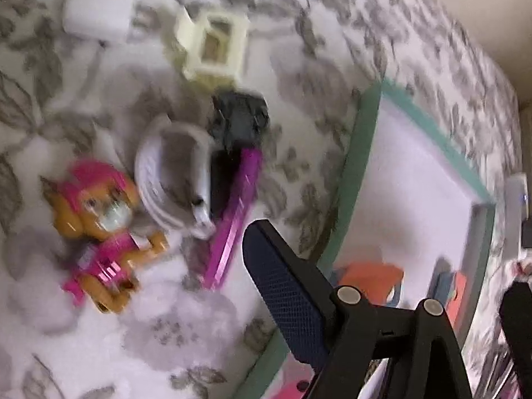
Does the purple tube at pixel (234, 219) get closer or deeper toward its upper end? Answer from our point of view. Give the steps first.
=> Ends: upper (255, 148); lower (208, 289)
Axis, lower to upper (right, down, forward): (0.29, -0.95, -0.11)
Result: Closer.
